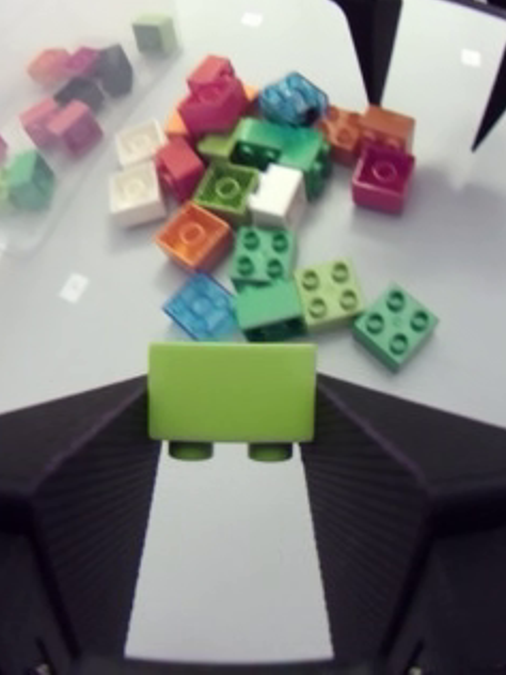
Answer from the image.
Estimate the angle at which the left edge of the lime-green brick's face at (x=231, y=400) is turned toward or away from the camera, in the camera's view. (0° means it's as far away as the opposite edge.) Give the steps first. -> Normal (right, down, forward): x=0.04, y=0.09, z=-1.00
Result: 0 deg.
